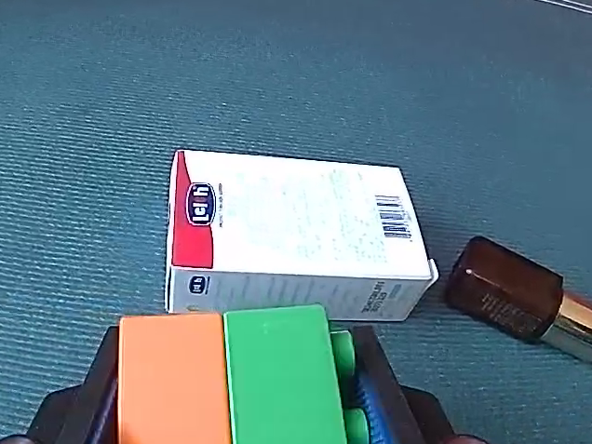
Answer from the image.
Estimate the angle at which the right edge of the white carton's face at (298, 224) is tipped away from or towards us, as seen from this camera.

15 degrees away from us

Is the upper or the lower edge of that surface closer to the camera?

The lower edge

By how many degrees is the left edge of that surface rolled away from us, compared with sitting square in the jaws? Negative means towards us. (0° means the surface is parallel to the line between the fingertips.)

-6

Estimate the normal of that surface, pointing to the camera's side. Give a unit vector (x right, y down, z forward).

[0.20, -0.64, -0.74]

